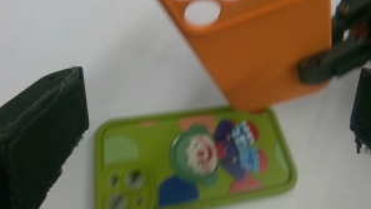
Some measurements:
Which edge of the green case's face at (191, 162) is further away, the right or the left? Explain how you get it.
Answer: Normal (right, down, forward): x=0.13, y=-0.44, z=-0.89
Result: right
